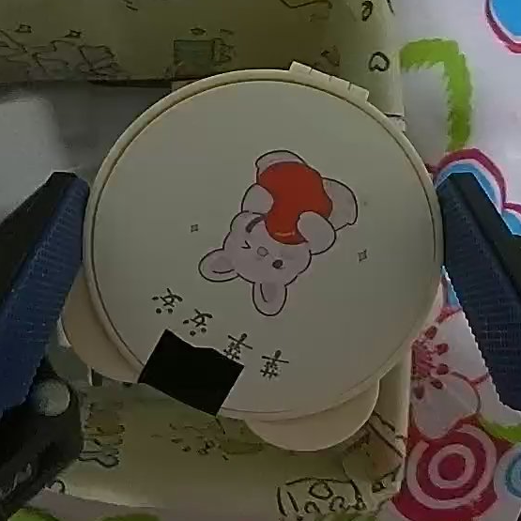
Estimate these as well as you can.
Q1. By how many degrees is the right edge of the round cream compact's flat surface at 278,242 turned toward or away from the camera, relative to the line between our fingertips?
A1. 2 degrees toward.

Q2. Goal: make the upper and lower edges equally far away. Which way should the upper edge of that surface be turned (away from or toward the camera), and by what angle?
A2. Turn it 3 degrees away from the camera.

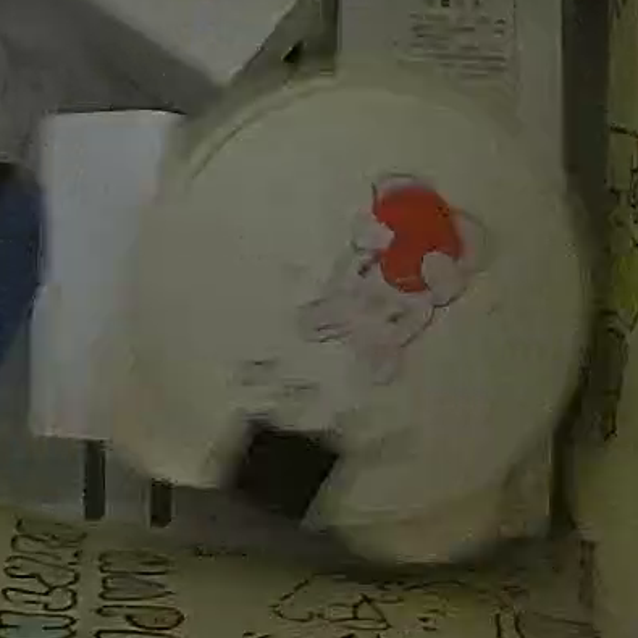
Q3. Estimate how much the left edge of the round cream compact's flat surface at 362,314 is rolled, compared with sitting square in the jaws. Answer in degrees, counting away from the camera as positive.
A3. -2

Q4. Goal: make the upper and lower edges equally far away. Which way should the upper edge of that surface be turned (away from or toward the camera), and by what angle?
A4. 0 degrees.

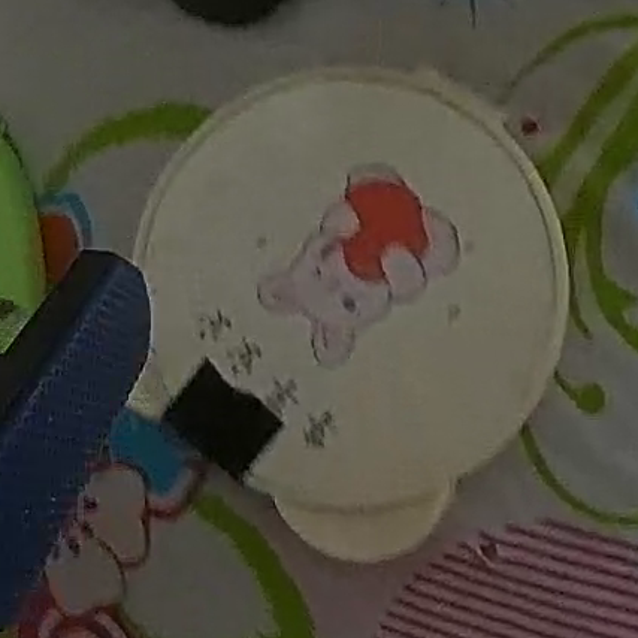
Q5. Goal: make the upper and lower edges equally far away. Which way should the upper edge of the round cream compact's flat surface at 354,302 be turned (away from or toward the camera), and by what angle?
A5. Turn it 4 degrees toward the camera.

